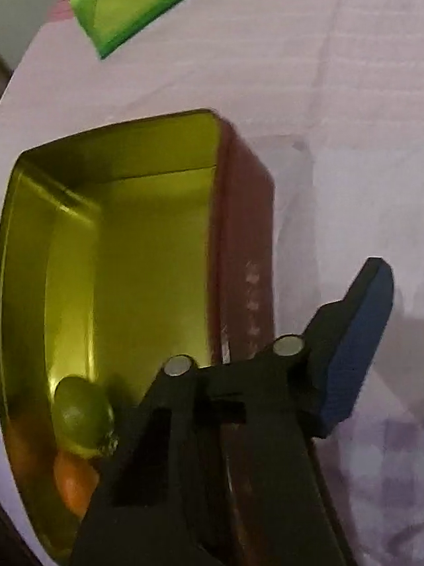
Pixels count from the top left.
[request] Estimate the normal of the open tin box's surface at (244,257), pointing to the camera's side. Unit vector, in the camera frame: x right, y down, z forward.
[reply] [0.85, -0.06, -0.53]
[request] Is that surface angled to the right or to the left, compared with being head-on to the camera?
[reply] Right
